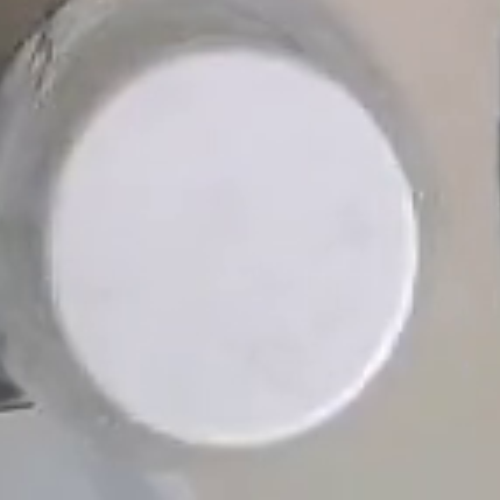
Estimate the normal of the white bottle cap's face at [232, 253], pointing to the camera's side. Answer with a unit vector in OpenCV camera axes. x=-0.02, y=-0.04, z=-1.00
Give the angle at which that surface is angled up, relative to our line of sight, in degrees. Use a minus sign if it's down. 2
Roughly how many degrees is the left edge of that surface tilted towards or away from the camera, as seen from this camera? 2° away
